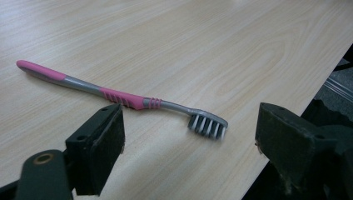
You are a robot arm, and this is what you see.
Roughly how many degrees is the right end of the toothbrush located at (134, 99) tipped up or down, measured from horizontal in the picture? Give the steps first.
Ends: right (227, 124); left (14, 67)
Result: down by 15 degrees
